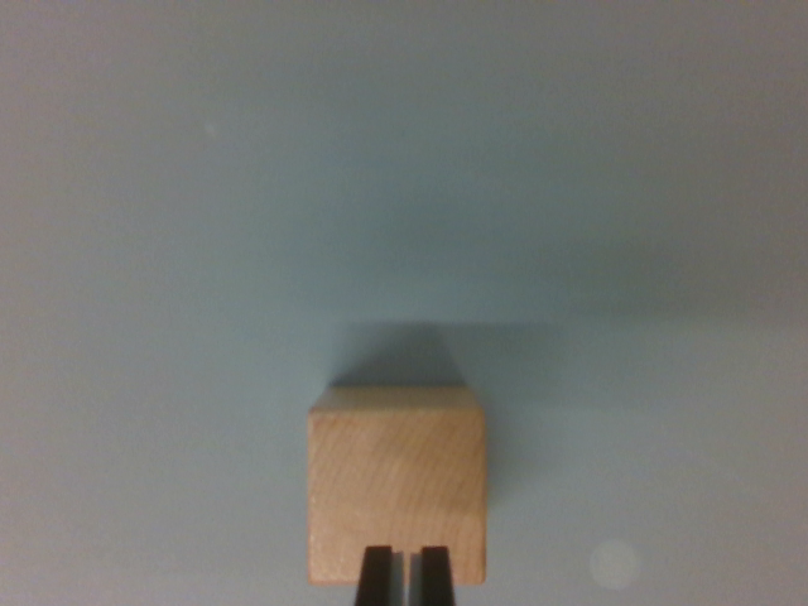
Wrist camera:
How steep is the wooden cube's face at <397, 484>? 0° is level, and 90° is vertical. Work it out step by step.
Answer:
Normal (right, down, forward): [0.00, 0.02, -1.00]
Up: [0.01, 0.02, -1.00]
Result: 1 degree
